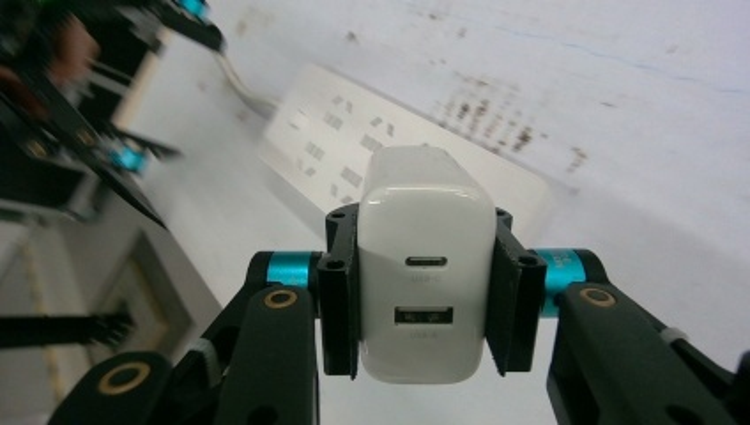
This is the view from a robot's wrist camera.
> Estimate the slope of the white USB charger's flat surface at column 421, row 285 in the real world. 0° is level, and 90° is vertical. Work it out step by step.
Normal (right, down, forward): (0.01, 0.30, -0.95)
Up: (-0.52, -0.23, -0.83)
Result: 44 degrees.
